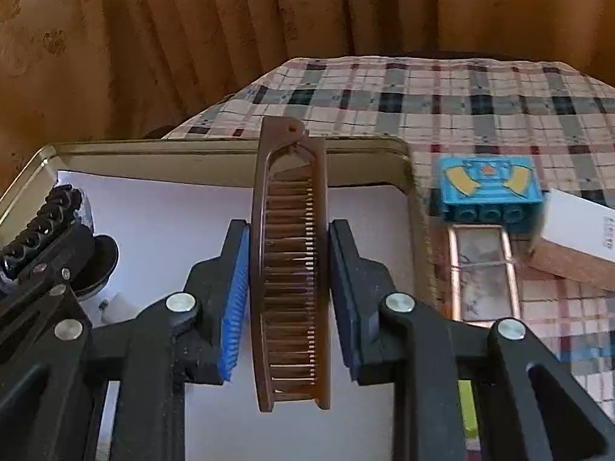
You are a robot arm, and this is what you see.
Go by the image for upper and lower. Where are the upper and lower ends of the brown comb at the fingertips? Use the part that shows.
x=292, y=116 and x=289, y=413

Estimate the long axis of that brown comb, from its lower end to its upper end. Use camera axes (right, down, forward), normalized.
(0.00, -0.98, 0.17)

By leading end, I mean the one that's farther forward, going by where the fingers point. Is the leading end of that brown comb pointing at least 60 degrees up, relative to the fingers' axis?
nope

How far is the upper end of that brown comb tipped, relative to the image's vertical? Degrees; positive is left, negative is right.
-1

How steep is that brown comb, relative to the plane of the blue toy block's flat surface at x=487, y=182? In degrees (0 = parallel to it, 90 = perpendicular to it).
27 degrees

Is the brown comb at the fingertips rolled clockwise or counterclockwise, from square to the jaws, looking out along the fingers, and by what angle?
clockwise by 1 degree

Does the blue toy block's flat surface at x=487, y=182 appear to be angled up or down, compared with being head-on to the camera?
up

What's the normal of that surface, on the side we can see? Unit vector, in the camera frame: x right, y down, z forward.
(-0.15, -0.59, -0.79)

